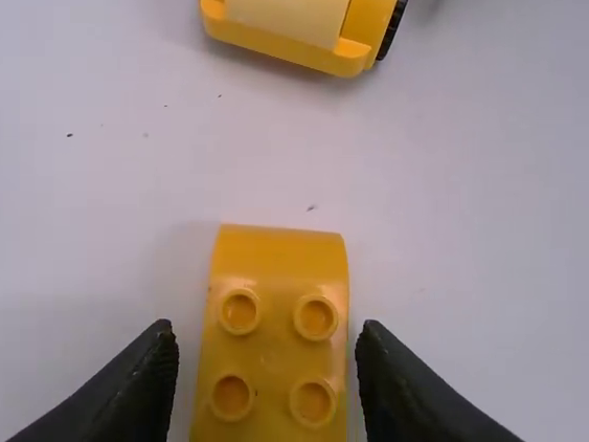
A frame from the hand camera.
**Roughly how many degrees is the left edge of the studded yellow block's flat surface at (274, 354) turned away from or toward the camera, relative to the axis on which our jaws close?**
1 degree away.

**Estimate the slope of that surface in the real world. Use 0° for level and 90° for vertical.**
7 degrees.

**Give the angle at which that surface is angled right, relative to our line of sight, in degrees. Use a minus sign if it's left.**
0

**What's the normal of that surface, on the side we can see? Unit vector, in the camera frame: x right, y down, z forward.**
(0.05, -0.16, -0.99)

